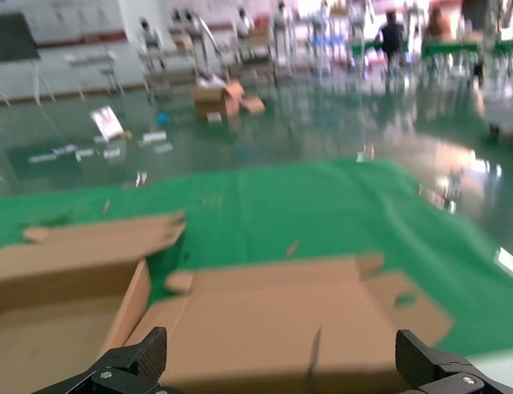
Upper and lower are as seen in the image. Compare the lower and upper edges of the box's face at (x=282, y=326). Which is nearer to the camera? Lower.
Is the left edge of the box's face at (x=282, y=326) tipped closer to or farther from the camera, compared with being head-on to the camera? Farther.
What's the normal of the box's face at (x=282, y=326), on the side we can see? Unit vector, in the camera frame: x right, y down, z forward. x=-0.11, y=-0.98, z=-0.18
